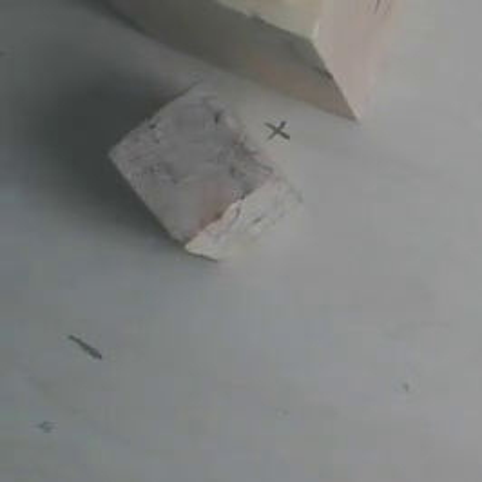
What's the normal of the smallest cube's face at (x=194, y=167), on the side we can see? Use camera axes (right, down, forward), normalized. x=-0.27, y=-0.14, z=-0.95
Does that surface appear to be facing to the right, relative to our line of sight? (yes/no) no
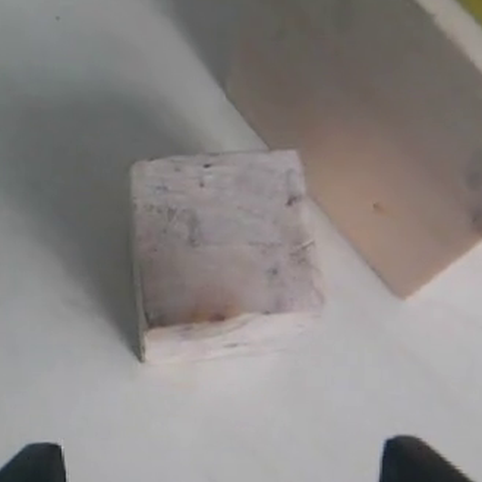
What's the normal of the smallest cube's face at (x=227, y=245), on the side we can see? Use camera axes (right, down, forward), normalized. x=0.14, y=-0.36, z=-0.92
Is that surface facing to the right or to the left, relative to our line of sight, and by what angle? 8° right
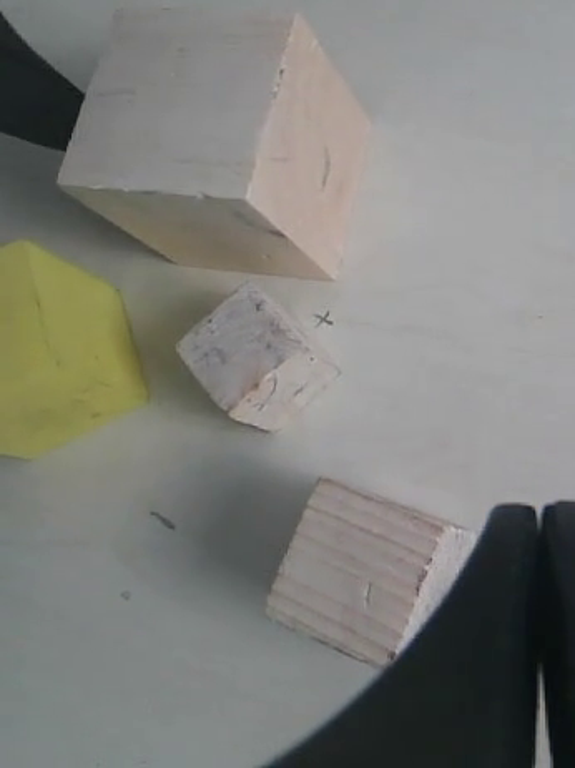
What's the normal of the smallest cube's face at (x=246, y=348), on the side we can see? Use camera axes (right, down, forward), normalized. x=-0.42, y=-0.23, z=-0.87
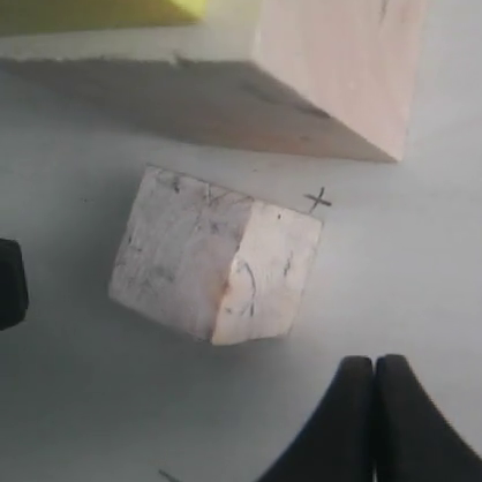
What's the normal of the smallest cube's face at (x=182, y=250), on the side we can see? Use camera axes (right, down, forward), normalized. x=-0.58, y=-0.11, z=-0.81
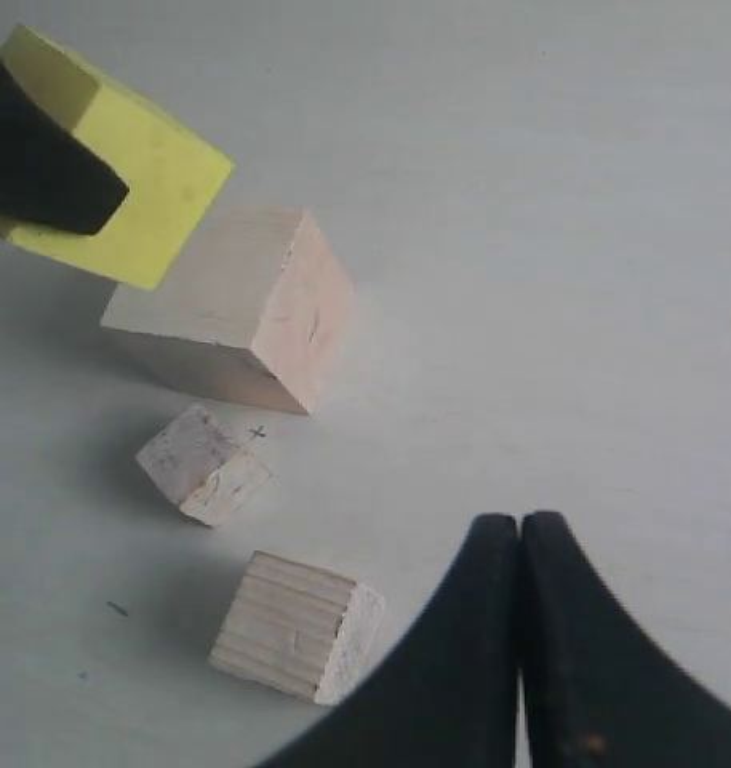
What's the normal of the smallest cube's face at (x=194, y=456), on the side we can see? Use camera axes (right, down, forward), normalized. x=-0.28, y=-0.40, z=-0.87
